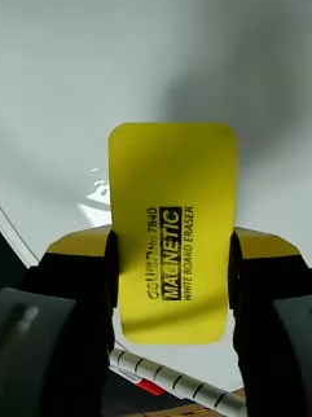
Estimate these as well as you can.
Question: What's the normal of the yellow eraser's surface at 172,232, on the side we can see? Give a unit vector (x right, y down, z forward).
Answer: [-0.03, 0.25, -0.97]

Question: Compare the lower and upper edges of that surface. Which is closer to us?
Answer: The upper edge.

